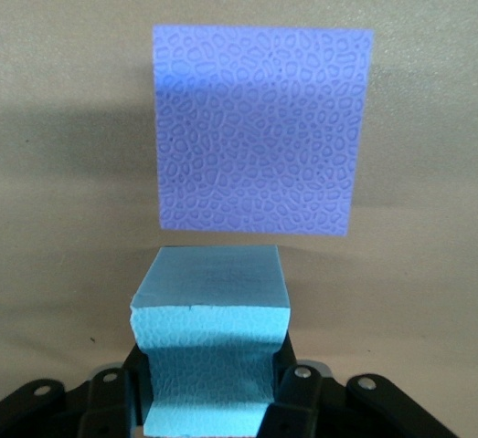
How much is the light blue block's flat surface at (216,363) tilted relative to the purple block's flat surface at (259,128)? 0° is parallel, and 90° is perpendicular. 3 deg
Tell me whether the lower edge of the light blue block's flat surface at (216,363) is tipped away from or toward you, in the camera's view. away from me
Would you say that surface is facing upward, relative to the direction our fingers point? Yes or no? no
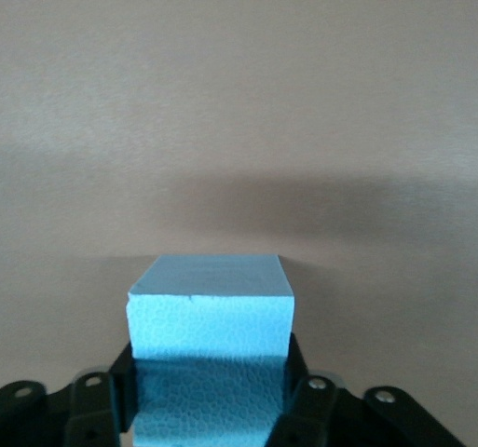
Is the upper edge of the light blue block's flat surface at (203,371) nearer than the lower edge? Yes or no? yes
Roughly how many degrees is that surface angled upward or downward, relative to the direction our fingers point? downward by 5 deg
